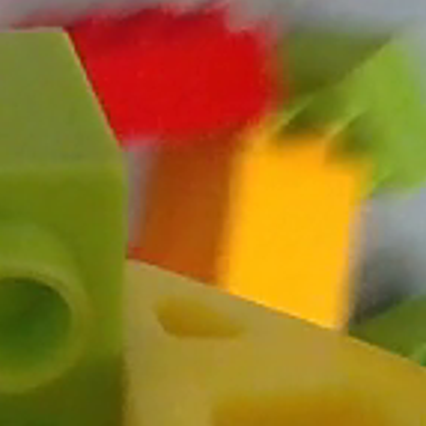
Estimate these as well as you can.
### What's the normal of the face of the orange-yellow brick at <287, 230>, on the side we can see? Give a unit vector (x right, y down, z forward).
x=0.61, y=0.16, z=-0.78

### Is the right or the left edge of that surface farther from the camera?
the right edge

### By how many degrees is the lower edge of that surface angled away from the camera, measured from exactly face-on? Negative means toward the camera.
12

